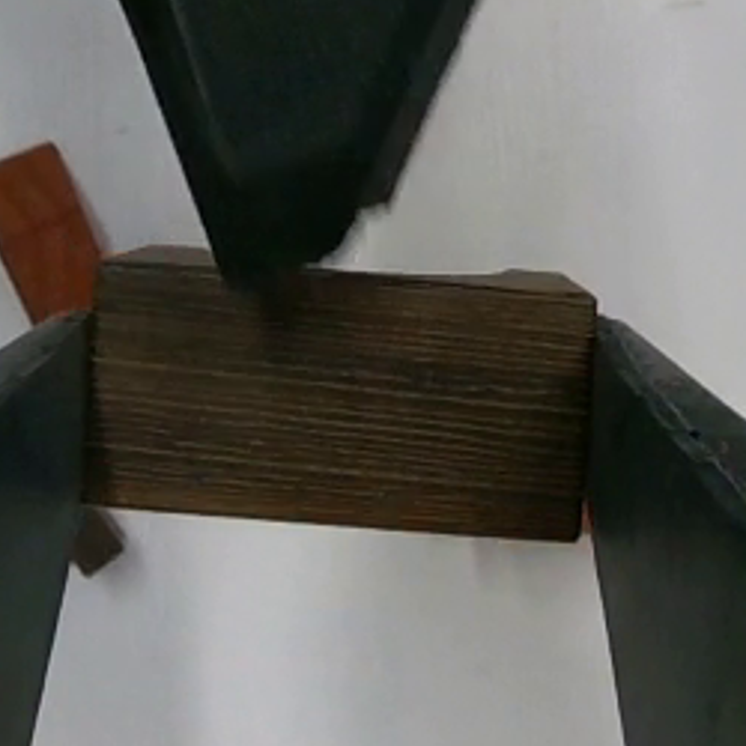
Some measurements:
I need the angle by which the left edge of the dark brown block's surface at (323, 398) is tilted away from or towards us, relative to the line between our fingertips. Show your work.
Normal (right, down, forward): [-0.07, 0.21, -0.98]
Line between the fingertips: [1.00, 0.00, -0.02]
Result: away from us by 3 degrees
